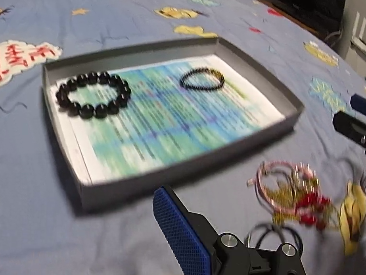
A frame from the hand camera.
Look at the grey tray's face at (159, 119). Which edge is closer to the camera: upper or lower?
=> the lower edge
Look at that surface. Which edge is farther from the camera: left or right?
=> the right edge
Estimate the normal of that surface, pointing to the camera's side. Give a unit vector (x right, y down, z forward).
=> x=0.23, y=-0.69, z=-0.68
